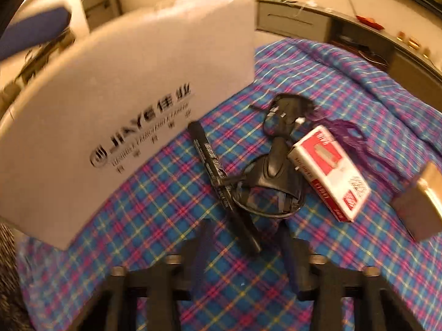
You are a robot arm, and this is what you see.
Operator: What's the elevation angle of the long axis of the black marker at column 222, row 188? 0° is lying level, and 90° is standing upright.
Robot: 0 degrees
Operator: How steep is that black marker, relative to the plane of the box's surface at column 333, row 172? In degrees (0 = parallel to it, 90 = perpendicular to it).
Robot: 18 degrees
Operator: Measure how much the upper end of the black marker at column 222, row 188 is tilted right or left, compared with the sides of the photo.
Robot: left by 26 degrees
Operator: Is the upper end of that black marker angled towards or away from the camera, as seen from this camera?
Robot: away from the camera
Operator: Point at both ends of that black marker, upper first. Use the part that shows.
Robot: column 192, row 121 and column 256, row 254
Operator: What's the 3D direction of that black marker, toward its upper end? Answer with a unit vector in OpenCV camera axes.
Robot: (-0.37, -0.74, 0.56)
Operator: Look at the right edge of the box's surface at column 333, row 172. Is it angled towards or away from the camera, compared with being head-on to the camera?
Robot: away from the camera
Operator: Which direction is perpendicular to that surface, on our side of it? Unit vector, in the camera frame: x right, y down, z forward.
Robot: (0.09, -0.34, -0.94)
